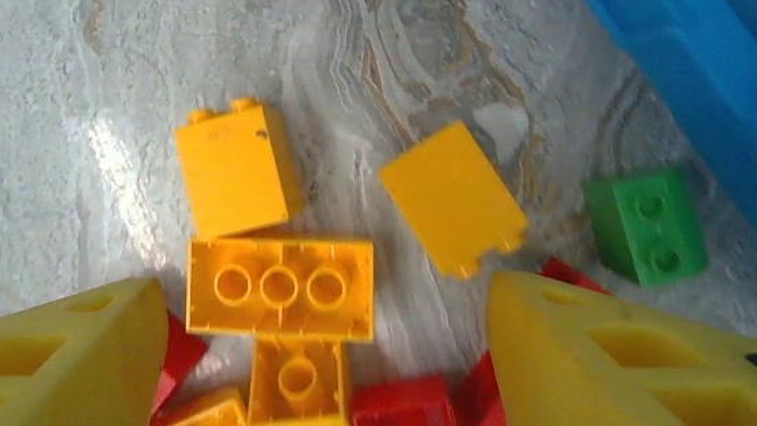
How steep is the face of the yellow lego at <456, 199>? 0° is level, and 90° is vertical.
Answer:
1 degree
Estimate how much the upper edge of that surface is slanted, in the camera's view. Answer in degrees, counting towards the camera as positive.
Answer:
5
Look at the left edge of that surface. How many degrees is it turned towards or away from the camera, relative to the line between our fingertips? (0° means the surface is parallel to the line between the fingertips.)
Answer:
away by 8 degrees
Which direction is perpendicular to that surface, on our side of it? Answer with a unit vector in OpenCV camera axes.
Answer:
[-0.04, 0.12, -0.99]
